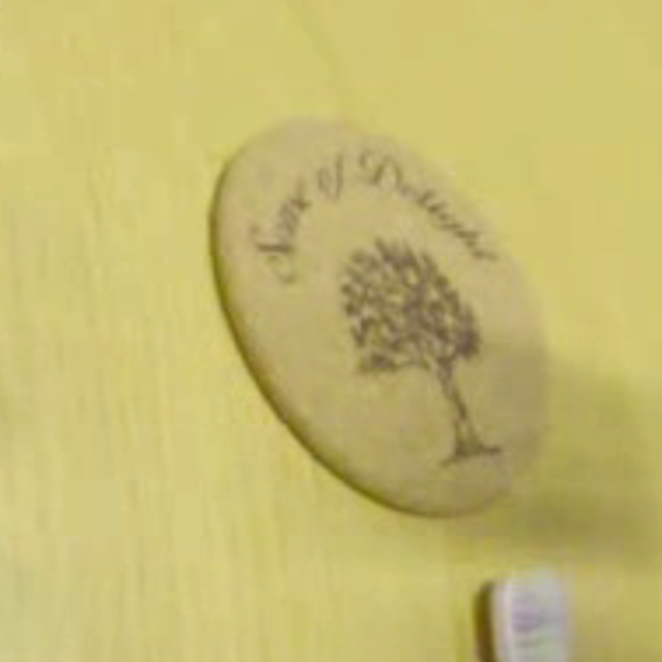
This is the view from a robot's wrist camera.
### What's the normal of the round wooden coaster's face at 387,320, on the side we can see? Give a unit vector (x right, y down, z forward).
(0.62, -0.39, -0.68)

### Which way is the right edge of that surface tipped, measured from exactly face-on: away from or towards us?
Away

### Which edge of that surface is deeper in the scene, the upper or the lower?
Upper

